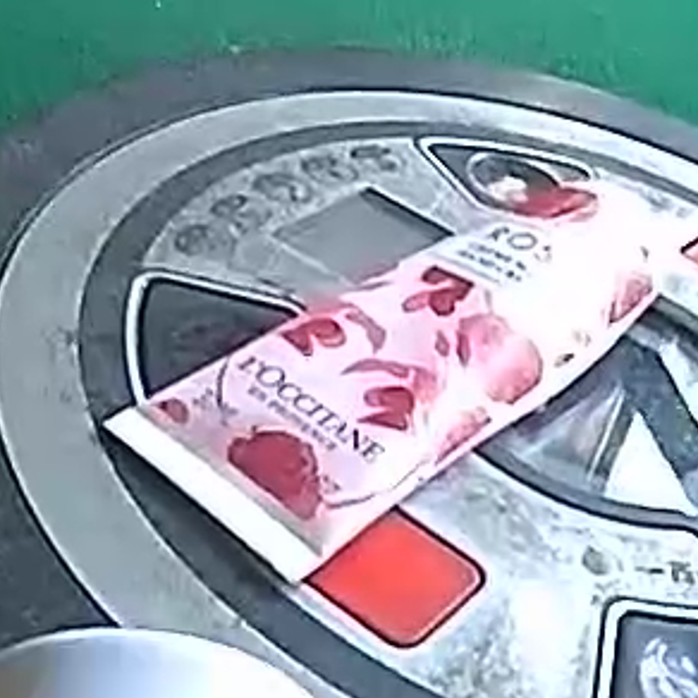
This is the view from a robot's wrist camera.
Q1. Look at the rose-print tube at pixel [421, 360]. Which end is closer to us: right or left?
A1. The left end

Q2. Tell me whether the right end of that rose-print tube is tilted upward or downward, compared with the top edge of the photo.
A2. Upward

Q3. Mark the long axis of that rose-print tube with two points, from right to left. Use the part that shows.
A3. [672, 200] and [170, 524]

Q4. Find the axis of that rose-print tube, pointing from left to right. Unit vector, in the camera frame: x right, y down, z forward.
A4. x=0.62, y=-0.38, z=0.69

